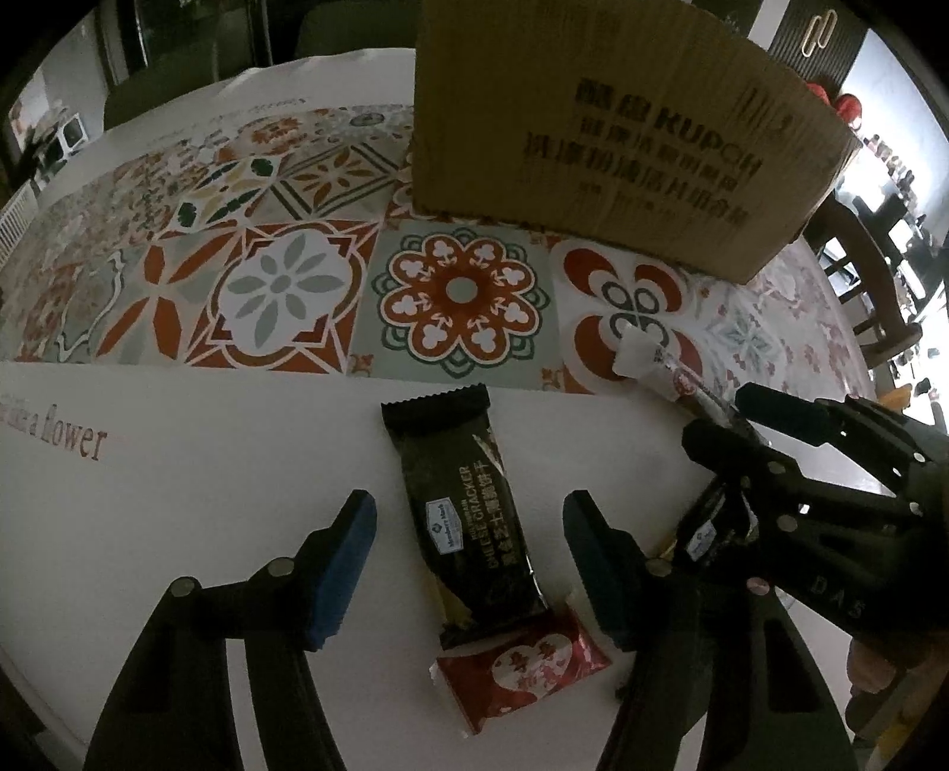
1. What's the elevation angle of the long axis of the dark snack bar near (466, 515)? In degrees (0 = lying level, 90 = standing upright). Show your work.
Ends: lower (499, 636); upper (435, 391)
Axis, upper to lower (right, down, forward): (0.25, 0.87, -0.42)
Up: (0.12, -0.42, -0.90)
Result: 2°
